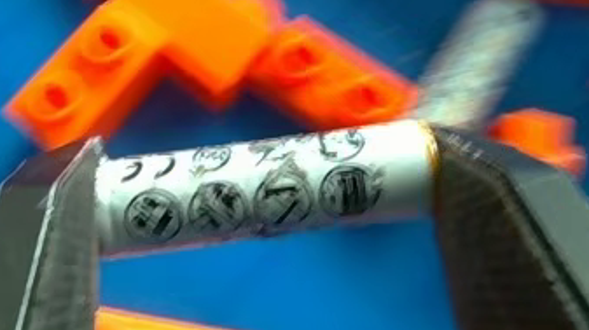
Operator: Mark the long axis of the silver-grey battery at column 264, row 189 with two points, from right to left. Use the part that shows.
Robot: column 439, row 162 and column 97, row 215
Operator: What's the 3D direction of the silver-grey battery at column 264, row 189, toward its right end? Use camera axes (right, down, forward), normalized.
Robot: (0.98, -0.16, 0.09)
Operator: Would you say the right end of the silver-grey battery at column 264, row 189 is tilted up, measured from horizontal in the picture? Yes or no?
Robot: Yes
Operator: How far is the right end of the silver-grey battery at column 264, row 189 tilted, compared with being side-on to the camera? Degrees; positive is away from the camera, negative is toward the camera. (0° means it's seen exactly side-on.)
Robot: 2
